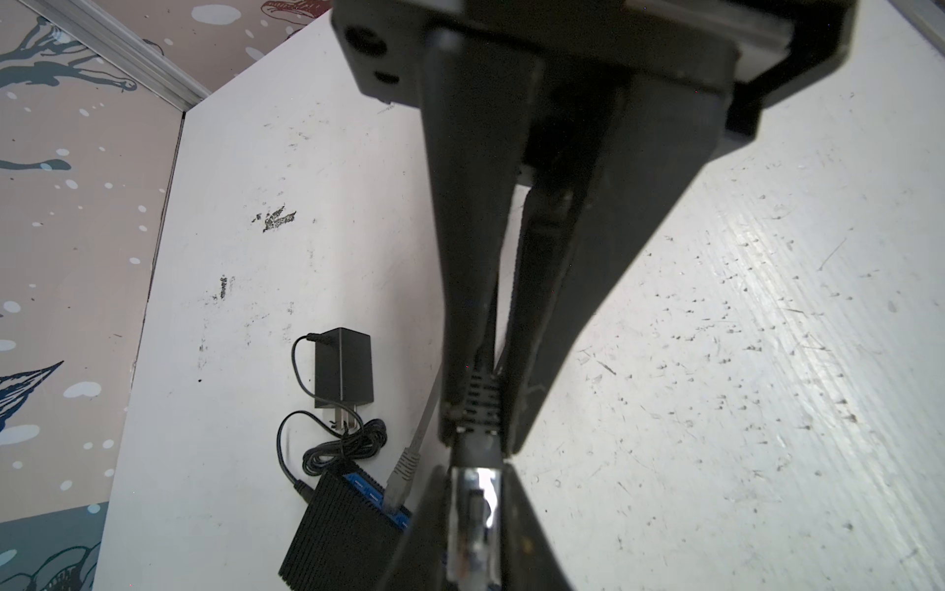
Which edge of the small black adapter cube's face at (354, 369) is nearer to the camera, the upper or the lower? Lower.
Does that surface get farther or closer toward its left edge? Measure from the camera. Closer.
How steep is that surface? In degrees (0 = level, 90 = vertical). 88°.
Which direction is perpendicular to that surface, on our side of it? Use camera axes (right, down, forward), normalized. (0.90, -0.27, -0.34)
